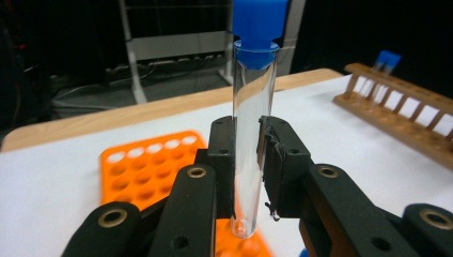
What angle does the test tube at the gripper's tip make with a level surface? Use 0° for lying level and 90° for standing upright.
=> 85°
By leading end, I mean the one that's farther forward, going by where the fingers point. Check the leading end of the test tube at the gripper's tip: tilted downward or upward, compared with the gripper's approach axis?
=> Downward
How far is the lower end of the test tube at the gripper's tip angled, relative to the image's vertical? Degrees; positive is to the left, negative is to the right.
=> 4
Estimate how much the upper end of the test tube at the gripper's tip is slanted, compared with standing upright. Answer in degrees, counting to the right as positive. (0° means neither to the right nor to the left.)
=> -4
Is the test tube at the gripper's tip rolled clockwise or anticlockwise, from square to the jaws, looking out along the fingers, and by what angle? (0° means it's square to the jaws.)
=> 0°
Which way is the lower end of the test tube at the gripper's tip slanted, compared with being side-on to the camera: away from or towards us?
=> Away from us
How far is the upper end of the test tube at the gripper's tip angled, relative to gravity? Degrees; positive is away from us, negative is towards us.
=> 3
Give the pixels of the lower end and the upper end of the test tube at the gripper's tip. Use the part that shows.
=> (243, 238) and (256, 41)
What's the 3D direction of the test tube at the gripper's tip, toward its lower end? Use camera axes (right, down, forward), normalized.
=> [0.00, 0.84, 0.54]
